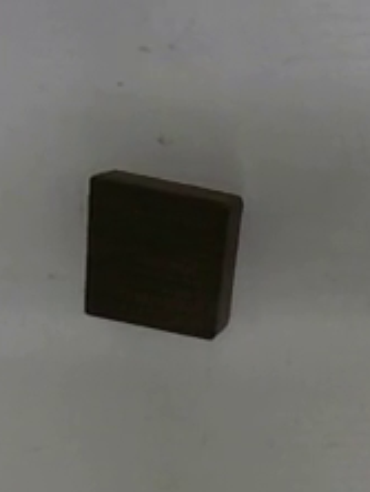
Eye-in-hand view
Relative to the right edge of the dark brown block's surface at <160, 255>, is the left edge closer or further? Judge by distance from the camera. Further
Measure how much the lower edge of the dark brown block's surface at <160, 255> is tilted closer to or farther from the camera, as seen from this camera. Farther from the camera by 11°
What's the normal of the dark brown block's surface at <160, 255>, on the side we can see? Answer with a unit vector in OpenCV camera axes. [-0.25, 0.17, -0.95]
